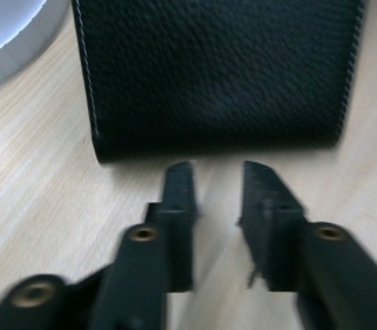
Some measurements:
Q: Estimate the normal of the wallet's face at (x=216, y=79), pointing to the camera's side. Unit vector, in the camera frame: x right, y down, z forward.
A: [0.05, 0.31, -0.95]
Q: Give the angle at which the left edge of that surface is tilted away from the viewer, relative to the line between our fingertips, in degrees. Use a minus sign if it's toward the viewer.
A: -4
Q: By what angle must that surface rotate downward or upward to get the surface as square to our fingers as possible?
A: 0 deg.
